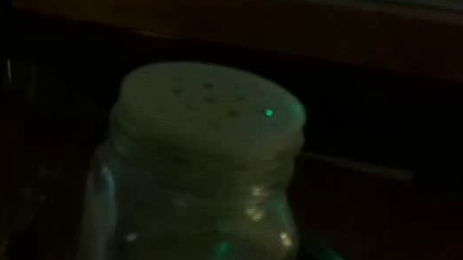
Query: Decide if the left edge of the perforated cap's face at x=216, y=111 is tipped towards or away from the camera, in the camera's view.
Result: towards the camera
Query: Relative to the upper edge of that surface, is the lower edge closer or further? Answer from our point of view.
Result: closer
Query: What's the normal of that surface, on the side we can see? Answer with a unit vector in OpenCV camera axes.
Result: x=0.22, y=-0.85, z=-0.47
